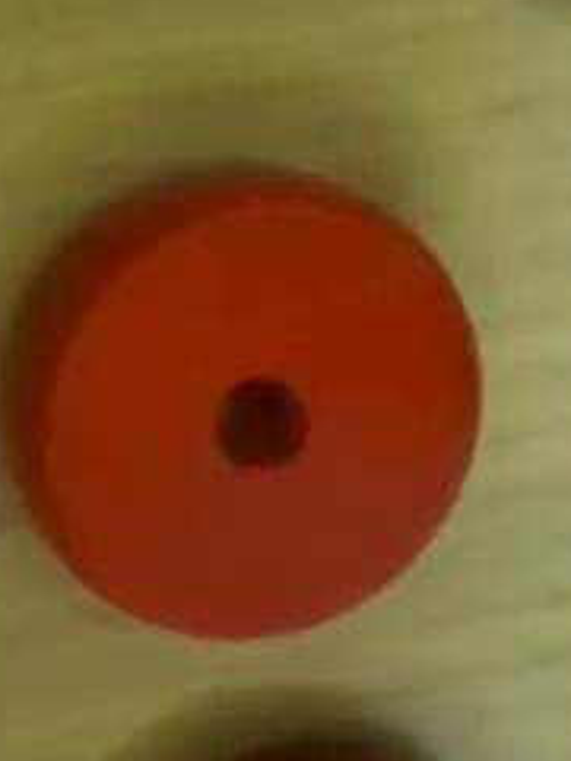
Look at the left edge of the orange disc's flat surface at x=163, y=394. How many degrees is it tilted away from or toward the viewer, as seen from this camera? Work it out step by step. Normal (right, down, forward): [0.31, 0.31, -0.90]
Result: toward by 16 degrees
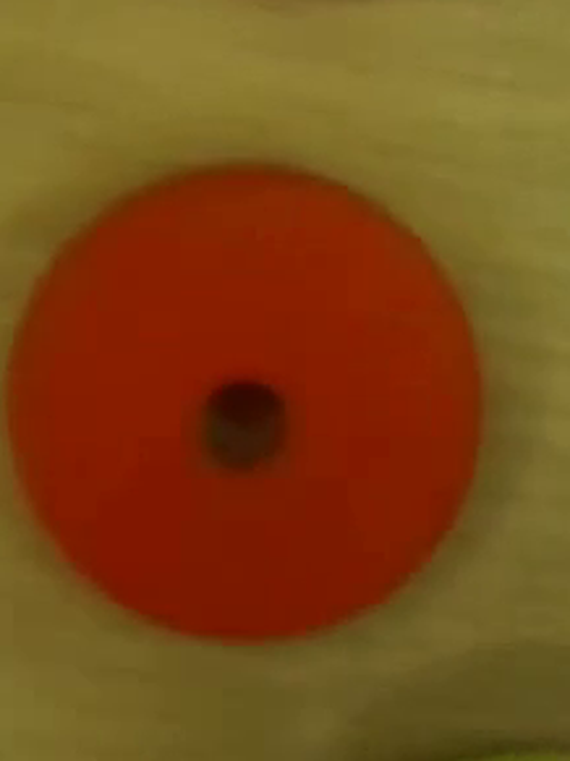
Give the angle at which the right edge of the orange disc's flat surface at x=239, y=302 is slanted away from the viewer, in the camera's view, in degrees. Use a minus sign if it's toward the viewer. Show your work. Normal (right, down, forward): [0.09, 0.18, -0.98]
Result: 4
